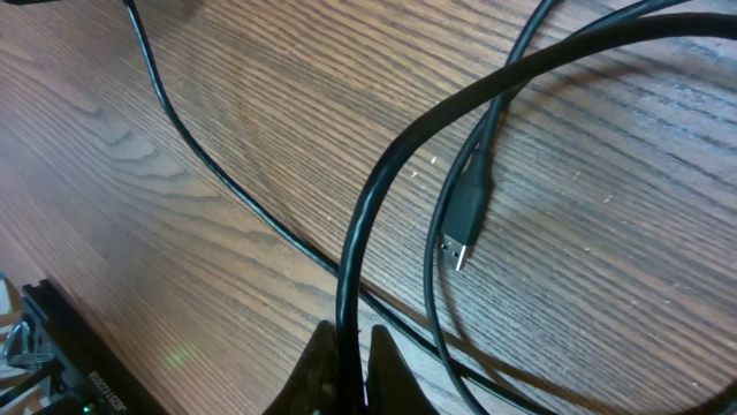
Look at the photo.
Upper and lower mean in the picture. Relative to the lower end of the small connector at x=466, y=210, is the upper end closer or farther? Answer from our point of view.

Closer.

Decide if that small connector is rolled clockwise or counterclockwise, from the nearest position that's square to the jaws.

Clockwise.

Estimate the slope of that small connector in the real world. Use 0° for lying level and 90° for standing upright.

1 degree.

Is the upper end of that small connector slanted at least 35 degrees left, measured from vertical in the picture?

No.

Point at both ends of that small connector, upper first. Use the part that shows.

x=485, y=152 and x=448, y=267

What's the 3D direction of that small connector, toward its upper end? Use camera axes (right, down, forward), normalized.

x=0.21, y=-0.92, z=-0.33

